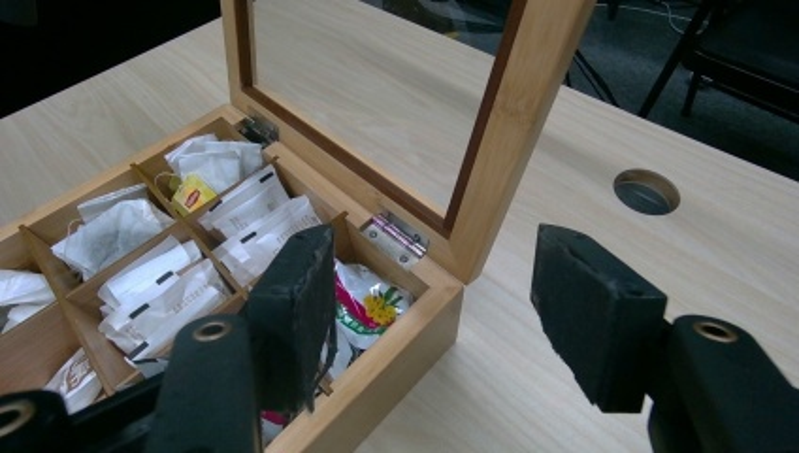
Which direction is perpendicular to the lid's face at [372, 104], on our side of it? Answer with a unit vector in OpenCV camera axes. [-0.64, 0.27, -0.72]
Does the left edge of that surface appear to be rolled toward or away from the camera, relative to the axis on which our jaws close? Away from the camera.
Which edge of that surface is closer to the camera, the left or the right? The right edge.
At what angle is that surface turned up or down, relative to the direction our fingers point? 3 degrees down.
